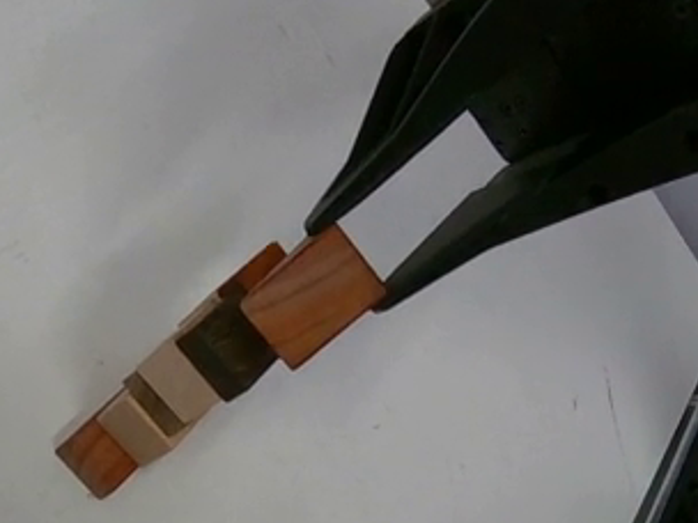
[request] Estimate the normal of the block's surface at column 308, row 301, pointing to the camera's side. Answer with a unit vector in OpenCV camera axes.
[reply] (0.14, 0.02, -0.99)
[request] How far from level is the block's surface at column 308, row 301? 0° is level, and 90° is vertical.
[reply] 44 degrees
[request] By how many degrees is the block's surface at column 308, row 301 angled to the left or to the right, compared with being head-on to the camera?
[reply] to the right by 5 degrees
